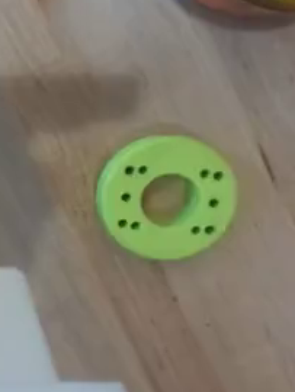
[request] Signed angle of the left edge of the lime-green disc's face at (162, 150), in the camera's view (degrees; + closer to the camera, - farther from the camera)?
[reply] 20
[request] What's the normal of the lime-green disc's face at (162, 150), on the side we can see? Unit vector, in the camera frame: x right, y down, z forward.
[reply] (0.32, 0.19, -0.93)
